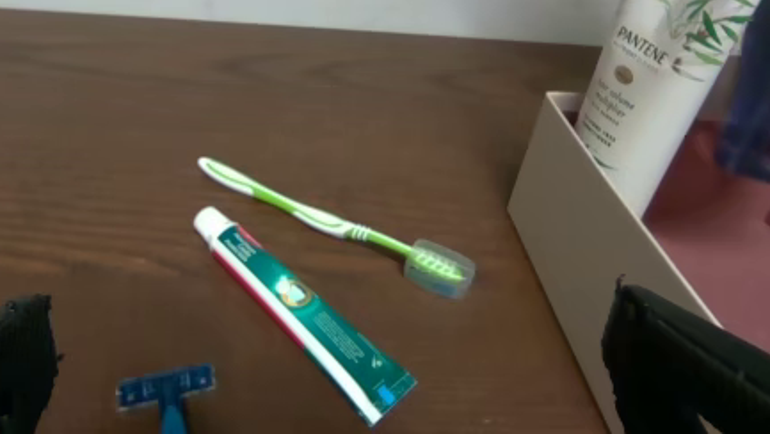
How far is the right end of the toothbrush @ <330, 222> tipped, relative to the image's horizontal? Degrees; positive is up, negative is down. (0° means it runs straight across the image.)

-23

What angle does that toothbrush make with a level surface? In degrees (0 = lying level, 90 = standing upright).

3 deg

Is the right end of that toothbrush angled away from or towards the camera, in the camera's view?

towards

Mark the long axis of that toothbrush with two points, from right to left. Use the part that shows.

<471, 280> and <196, 165>

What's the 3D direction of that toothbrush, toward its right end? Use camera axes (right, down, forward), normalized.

(0.90, 0.35, -0.26)

